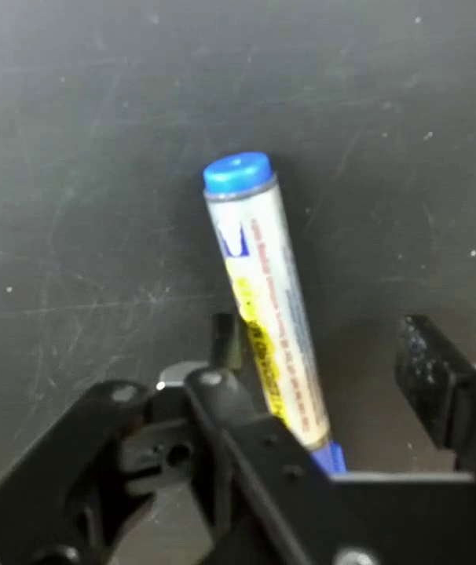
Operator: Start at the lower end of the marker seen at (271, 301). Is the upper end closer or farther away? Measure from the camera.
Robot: Closer.
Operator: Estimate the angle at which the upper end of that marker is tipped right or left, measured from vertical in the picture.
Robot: 15° left.
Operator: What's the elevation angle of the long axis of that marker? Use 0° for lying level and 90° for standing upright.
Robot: 0°.
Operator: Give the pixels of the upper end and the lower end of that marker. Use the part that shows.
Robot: (232, 154) and (310, 452)
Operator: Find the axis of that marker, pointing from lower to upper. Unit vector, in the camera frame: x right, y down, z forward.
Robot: [-0.25, -0.86, -0.44]
